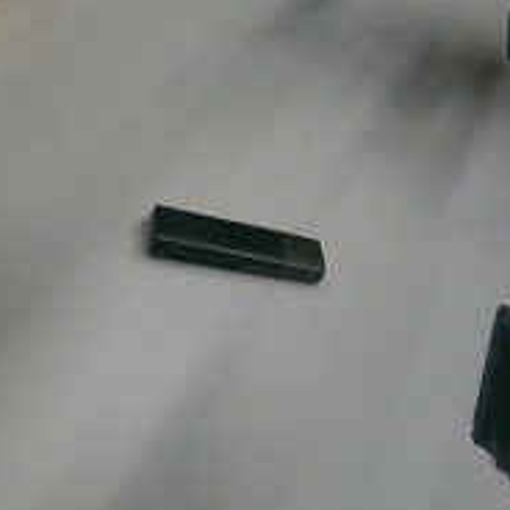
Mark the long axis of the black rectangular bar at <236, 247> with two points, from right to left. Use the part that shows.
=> <326, 266> and <149, 229>
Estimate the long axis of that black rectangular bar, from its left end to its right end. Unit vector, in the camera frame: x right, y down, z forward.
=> x=0.92, y=0.19, z=0.35
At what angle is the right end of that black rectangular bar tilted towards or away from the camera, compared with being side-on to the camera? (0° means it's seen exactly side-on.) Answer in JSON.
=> {"direction": "away", "degrees": 19}
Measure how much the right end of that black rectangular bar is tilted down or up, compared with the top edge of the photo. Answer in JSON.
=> {"direction": "down", "degrees": 12}
